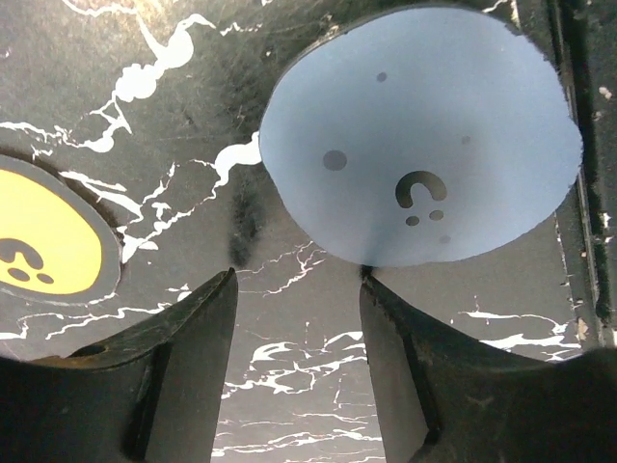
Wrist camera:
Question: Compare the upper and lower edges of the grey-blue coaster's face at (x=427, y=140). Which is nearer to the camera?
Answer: The upper edge.

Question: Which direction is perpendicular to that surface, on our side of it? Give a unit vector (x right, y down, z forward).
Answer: [-0.09, 0.69, -0.71]

